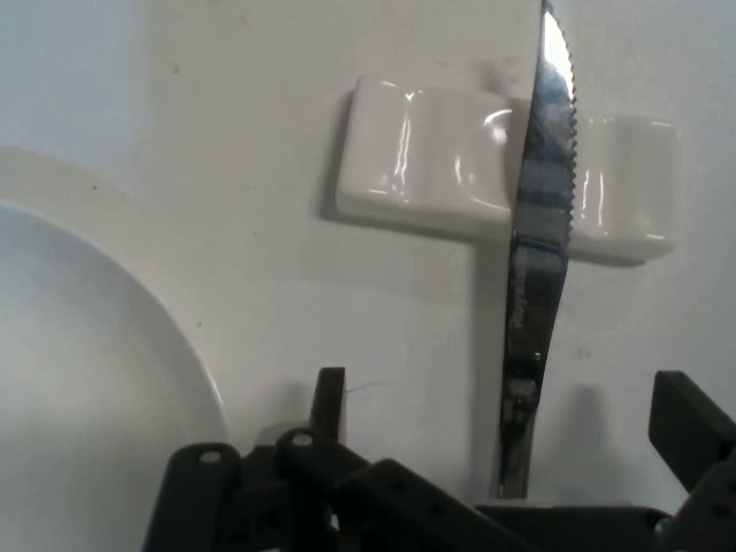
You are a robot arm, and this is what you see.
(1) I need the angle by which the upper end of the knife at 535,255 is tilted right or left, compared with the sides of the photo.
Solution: 6° right
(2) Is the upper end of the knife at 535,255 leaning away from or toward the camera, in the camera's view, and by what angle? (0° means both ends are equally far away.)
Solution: 2° toward the camera
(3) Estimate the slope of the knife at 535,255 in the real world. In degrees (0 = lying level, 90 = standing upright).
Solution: 11°
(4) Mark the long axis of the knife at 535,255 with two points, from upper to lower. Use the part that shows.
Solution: 564,0 and 510,499
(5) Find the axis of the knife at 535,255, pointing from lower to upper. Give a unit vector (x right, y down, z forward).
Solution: (0.09, -0.99, -0.08)
